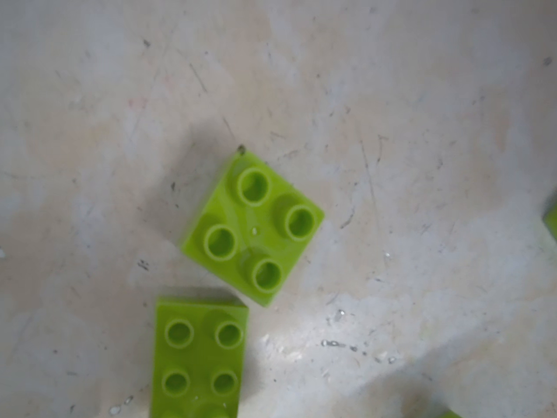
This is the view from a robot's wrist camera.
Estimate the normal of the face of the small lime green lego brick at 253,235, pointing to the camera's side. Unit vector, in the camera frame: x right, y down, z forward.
[0.39, -0.01, -0.92]
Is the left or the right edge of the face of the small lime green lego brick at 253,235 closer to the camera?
The left edge
